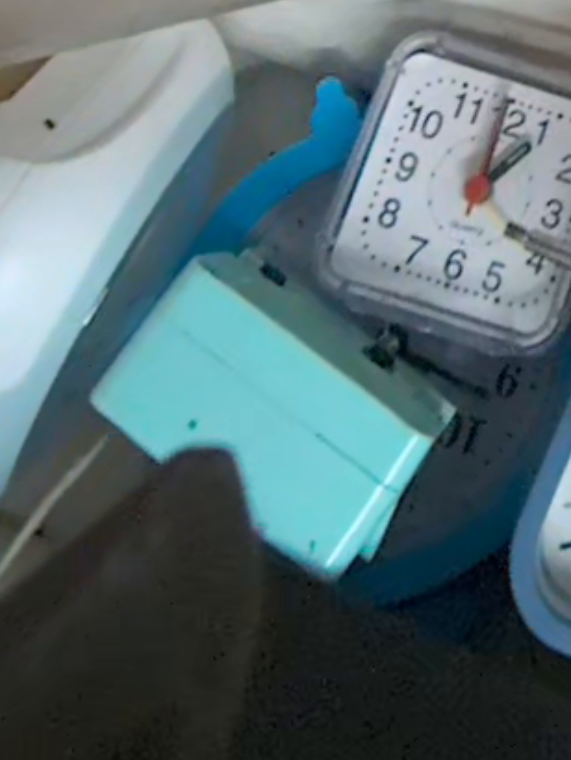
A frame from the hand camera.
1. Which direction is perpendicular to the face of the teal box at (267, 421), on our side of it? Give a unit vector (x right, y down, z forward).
x=-0.31, y=0.10, z=-0.95
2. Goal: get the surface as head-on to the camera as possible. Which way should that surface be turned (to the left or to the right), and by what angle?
Turn it 19 deg to the right.
